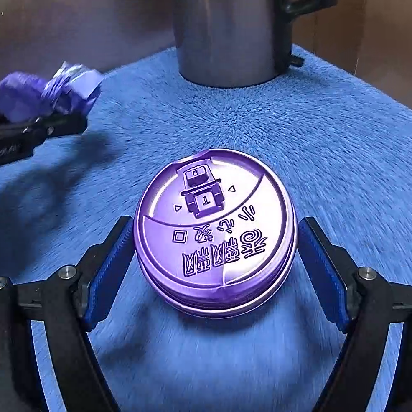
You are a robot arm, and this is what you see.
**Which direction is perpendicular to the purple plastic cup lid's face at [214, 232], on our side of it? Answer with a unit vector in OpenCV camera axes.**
[-0.15, -0.47, -0.87]

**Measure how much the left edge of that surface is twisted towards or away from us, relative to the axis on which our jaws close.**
away by 7 deg

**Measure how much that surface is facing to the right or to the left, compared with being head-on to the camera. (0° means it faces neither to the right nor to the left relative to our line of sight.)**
left by 8 deg

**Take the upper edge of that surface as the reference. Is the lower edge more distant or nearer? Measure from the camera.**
nearer

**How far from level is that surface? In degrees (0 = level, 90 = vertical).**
5 deg

